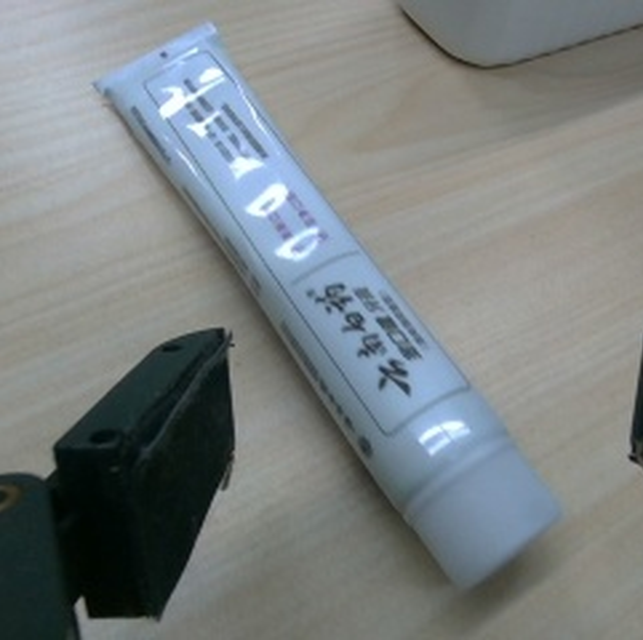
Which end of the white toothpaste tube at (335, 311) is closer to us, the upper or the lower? The lower end
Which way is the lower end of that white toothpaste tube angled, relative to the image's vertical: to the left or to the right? To the right
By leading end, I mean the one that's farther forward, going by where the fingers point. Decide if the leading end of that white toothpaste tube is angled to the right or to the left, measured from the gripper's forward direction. To the left
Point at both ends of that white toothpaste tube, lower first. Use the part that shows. (511, 557) and (148, 48)
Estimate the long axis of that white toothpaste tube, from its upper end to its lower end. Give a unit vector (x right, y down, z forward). (0.48, 0.70, -0.52)
